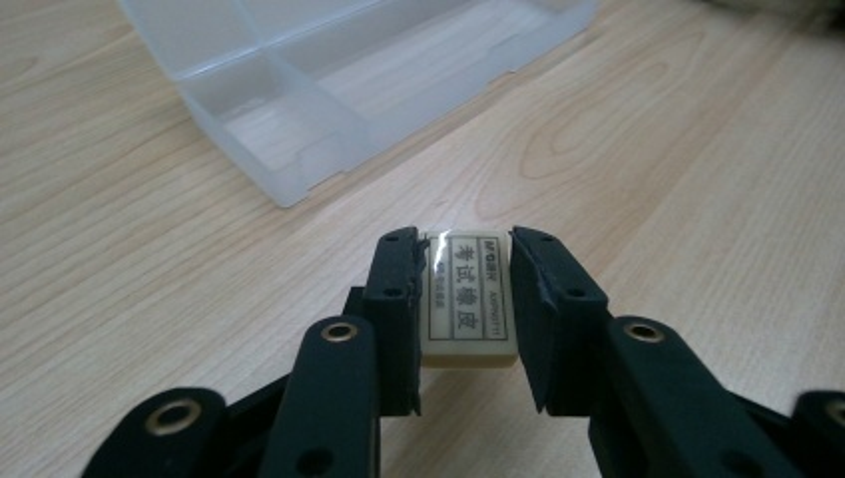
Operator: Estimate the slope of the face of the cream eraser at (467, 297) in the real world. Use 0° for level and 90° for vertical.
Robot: 2 deg
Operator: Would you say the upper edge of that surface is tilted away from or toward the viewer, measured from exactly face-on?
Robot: Away
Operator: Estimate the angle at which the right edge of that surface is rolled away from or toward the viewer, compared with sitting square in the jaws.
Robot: 0 deg
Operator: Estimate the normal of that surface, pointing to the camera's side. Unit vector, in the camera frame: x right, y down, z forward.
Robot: [0.01, -0.60, -0.80]
